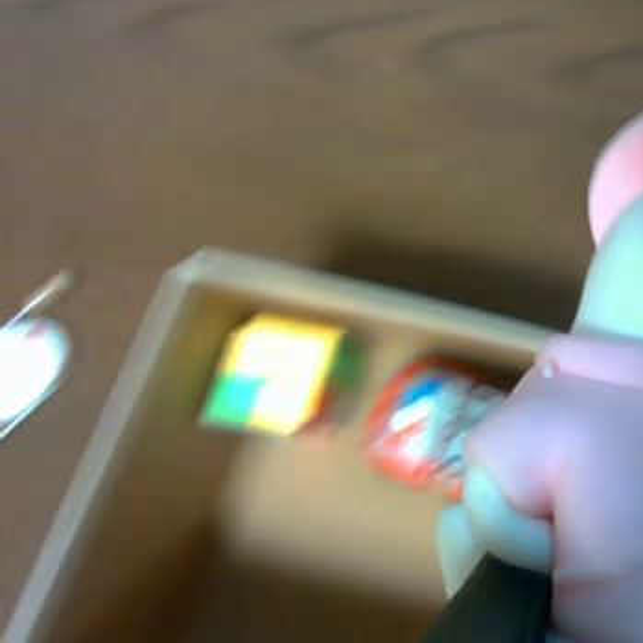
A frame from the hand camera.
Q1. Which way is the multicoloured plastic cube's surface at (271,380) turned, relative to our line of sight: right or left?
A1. left

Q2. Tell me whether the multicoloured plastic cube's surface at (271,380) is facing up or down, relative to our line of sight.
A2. up

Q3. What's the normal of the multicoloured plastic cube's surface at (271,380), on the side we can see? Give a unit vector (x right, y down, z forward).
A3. x=-0.25, y=-0.25, z=-0.94

